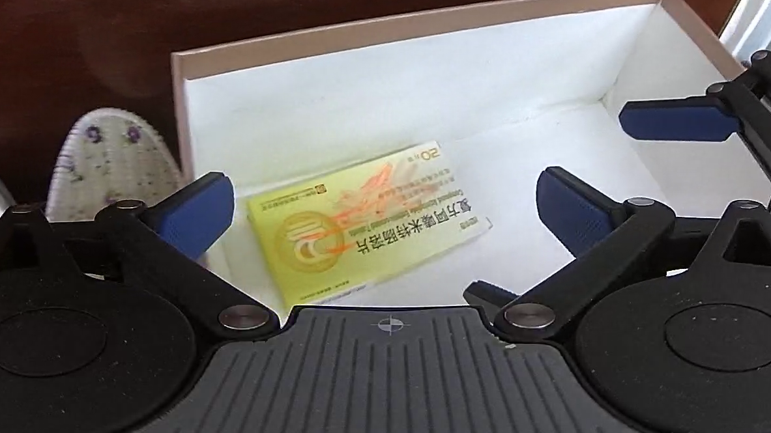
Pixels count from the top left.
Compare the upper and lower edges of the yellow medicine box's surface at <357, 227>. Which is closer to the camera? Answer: The lower edge.
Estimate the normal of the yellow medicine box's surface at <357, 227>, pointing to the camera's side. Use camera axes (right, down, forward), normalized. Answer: x=0.17, y=-0.38, z=-0.91
